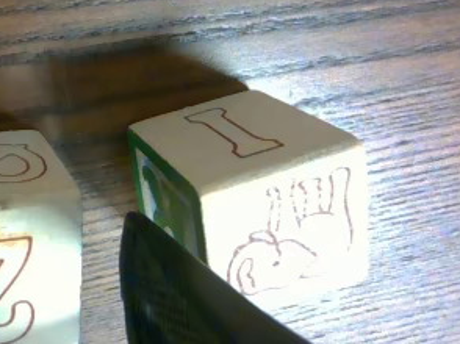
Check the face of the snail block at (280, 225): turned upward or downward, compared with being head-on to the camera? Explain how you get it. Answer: Normal (right, down, forward): x=0.53, y=0.38, z=-0.76
Result: Down.
